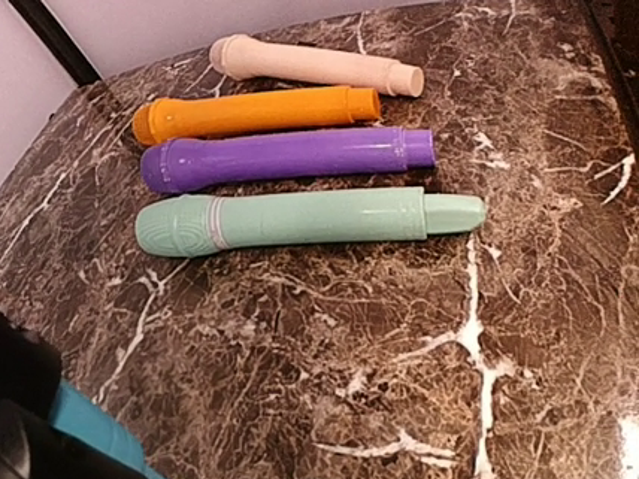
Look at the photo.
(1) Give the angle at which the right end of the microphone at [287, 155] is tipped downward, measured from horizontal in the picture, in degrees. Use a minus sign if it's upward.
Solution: -5
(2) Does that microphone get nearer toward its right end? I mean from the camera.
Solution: yes
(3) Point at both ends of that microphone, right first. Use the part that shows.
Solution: [434, 148] and [141, 173]
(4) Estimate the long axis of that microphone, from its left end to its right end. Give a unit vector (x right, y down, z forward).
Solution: [0.96, -0.02, -0.29]
